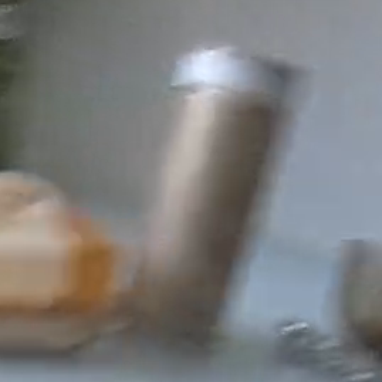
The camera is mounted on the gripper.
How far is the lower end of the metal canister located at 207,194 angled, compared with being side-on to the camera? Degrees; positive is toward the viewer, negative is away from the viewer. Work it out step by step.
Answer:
Ends: lower 172,340; upper 242,51
Axis, upper to lower (right, down, forward): (-0.23, 0.97, 0.11)
Result: -6
